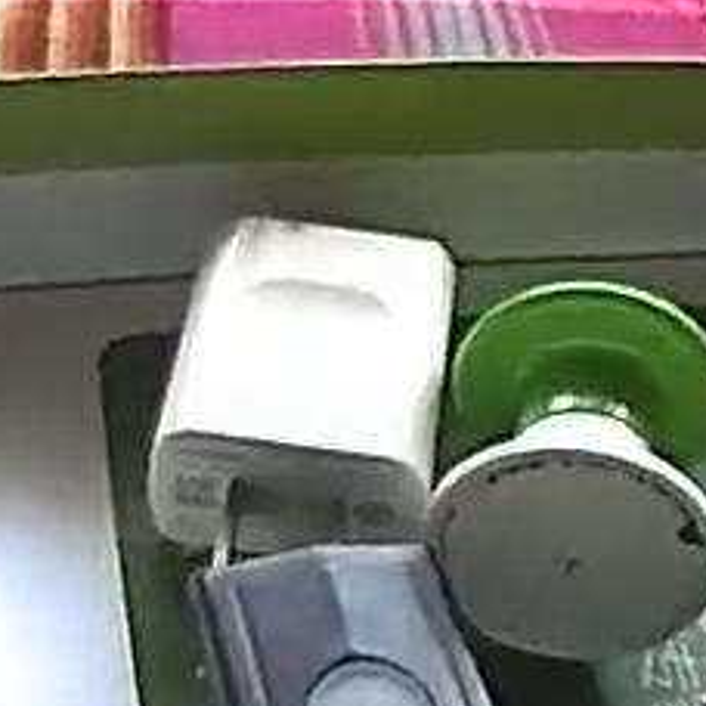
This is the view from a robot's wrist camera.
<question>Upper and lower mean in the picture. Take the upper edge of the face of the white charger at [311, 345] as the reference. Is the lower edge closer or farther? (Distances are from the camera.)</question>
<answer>closer</answer>
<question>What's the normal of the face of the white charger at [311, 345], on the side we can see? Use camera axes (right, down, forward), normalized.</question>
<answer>(0.07, -0.72, -0.70)</answer>
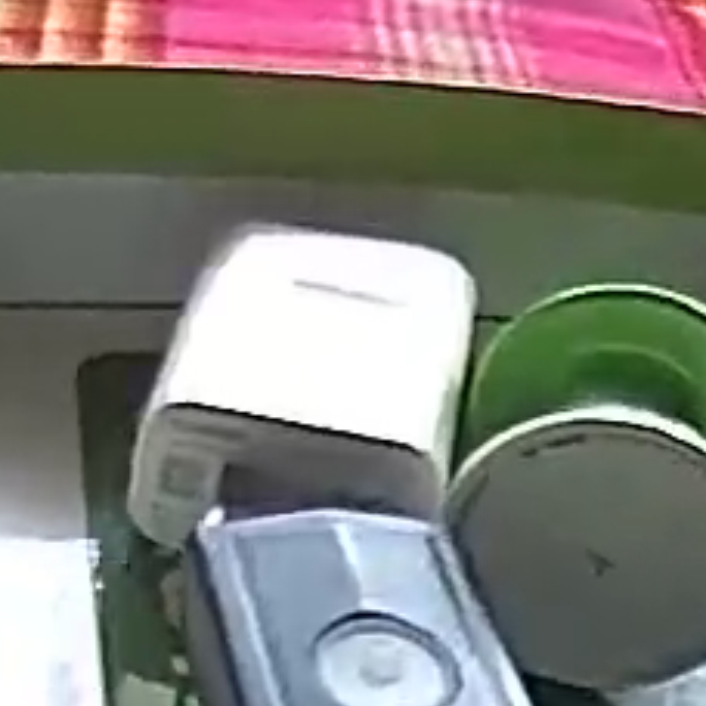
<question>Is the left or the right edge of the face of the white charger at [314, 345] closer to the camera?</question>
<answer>the left edge</answer>
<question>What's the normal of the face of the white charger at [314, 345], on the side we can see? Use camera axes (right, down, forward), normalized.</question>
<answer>(0.15, -0.81, -0.57)</answer>
